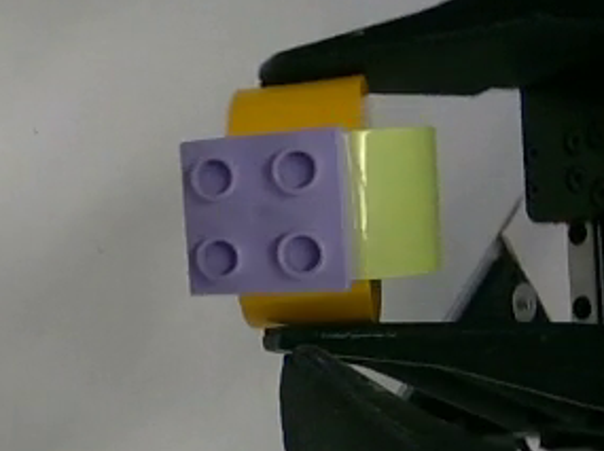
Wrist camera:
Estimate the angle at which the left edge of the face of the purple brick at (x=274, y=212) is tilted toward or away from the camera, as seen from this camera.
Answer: 8° away
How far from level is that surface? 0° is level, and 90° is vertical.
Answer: 53°
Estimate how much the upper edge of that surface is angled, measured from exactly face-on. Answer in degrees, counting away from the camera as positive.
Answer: 1
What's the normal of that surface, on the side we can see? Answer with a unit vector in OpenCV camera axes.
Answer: (-0.11, -0.01, -0.99)
